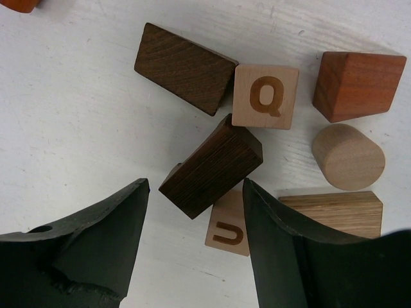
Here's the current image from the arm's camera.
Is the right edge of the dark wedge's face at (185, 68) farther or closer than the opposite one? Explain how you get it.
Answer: Normal (right, down, forward): (-0.51, 0.18, -0.84)
Result: closer
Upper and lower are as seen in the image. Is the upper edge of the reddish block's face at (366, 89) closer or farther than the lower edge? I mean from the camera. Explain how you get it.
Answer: Normal (right, down, forward): (0.55, 0.36, -0.75)
Result: closer
